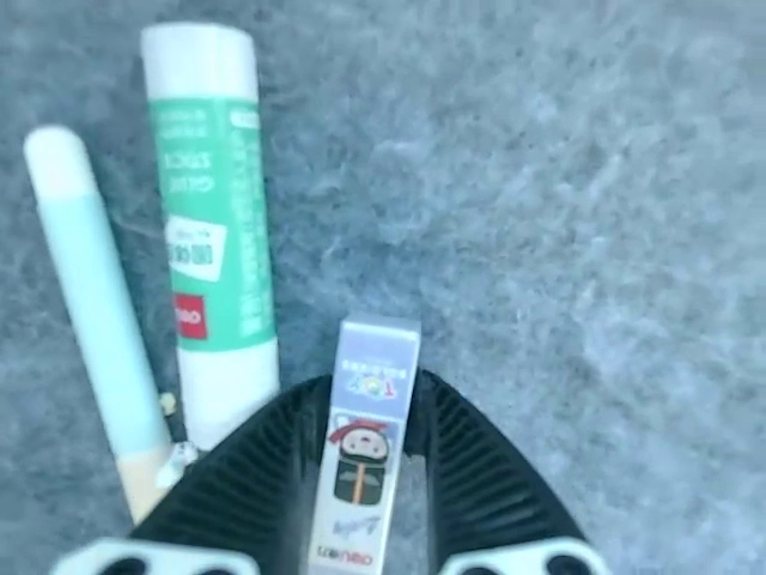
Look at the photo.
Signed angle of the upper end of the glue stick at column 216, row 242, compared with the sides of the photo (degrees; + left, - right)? 5
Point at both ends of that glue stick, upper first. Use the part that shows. column 196, row 22 and column 234, row 445
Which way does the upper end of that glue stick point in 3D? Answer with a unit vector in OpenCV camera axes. [-0.03, -0.98, -0.20]
